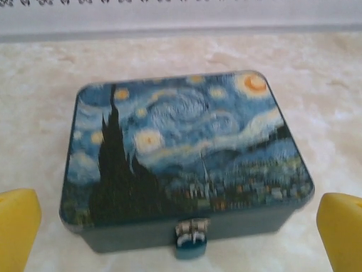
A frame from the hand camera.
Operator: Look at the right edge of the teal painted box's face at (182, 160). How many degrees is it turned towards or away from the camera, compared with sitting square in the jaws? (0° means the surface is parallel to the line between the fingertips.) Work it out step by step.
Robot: Normal (right, down, forward): x=0.01, y=-0.56, z=-0.83
Line between the fingertips: x=1.00, y=0.01, z=0.01
Result: 0°
